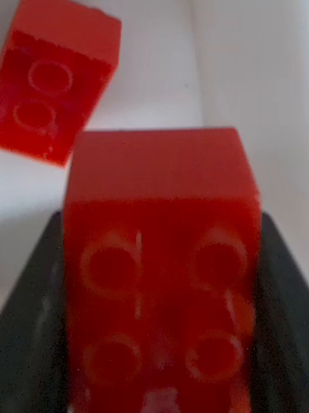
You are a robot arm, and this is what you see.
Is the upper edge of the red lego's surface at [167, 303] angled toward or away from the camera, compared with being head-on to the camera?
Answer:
toward
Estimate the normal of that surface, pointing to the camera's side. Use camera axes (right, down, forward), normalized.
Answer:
(-0.01, 0.49, -0.87)
